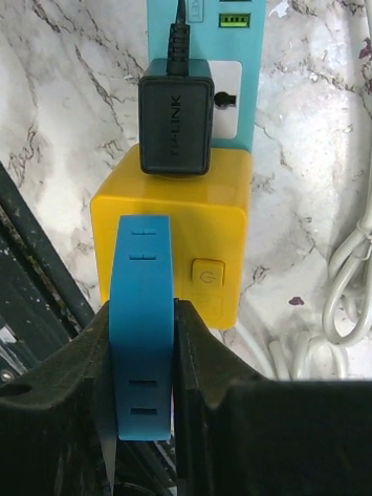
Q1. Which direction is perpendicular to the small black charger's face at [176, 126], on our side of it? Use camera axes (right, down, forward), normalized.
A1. [-0.03, 0.50, -0.87]

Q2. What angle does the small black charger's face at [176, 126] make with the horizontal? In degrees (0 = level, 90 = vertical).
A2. 4°

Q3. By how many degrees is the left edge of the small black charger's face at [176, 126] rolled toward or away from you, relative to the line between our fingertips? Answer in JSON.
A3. {"direction": "away", "degrees": 3}

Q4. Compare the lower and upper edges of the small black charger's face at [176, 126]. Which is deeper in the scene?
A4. lower

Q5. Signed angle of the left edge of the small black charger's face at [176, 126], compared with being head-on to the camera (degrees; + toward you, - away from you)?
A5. -3

